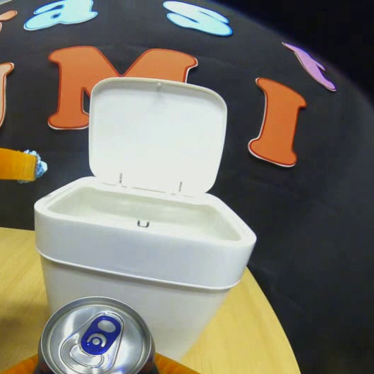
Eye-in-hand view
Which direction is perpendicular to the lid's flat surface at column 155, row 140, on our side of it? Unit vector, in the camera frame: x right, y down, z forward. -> (0.12, 0.31, -0.94)
